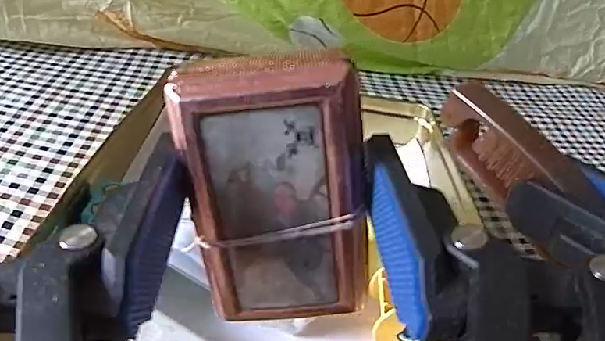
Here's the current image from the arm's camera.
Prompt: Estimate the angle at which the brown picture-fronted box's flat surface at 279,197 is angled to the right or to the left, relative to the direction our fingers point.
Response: 0 deg

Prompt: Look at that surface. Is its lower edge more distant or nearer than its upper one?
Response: more distant

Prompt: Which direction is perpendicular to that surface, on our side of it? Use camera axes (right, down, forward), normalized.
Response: (0.07, 0.45, -0.89)

